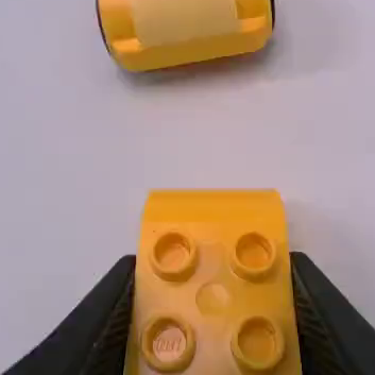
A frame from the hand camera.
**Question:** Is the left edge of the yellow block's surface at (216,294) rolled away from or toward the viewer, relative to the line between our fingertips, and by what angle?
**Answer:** 1° away

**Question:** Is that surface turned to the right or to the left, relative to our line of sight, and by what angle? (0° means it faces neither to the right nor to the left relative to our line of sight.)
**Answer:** 2° left

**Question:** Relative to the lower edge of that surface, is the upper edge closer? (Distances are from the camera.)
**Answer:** no

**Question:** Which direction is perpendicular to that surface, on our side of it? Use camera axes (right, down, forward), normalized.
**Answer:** (-0.09, -0.38, -0.92)

